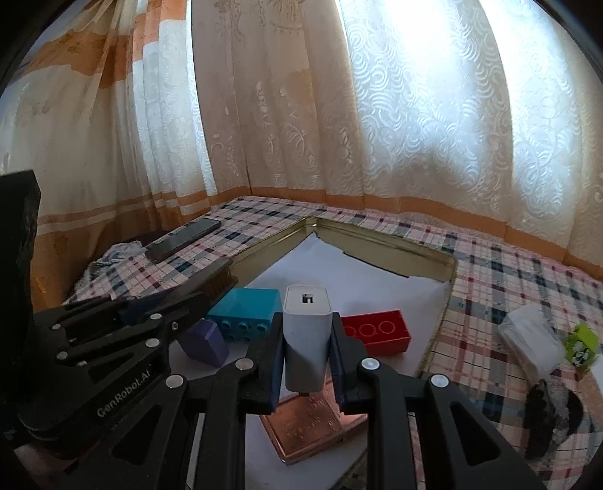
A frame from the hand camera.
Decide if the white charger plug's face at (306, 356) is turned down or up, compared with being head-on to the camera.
Down.
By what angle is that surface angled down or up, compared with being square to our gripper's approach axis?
Up by 2°.
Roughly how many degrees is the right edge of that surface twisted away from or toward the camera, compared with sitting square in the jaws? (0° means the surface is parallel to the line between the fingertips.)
Toward by 2°.
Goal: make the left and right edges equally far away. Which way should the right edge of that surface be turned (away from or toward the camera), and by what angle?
Turn it away from the camera by 1°.
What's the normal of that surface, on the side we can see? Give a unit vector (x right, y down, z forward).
(-0.04, 0.16, -0.99)
